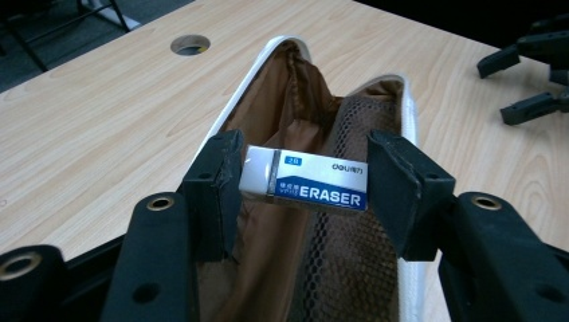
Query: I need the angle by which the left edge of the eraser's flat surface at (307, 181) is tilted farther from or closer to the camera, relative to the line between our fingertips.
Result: 2 degrees closer.
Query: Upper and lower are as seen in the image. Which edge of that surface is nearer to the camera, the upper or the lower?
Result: Lower.
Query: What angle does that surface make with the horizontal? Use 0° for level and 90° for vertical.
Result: 13 degrees.
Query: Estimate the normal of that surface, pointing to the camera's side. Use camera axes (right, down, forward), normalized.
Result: [0.03, -0.41, -0.91]
